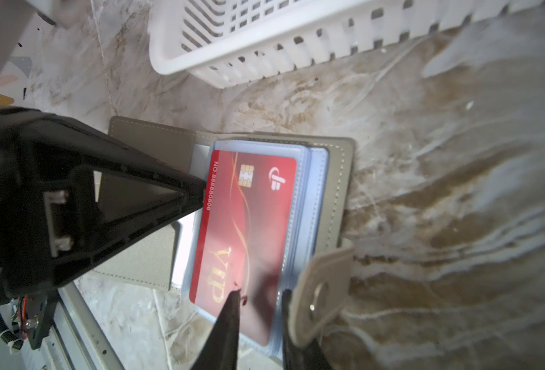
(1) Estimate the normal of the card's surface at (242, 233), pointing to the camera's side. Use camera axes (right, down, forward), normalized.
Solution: x=-0.42, y=-0.10, z=-0.90
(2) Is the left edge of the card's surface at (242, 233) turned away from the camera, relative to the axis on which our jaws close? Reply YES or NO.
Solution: YES
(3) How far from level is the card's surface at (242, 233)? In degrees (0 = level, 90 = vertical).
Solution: 2 degrees
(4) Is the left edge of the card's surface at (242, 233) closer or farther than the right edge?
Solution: farther
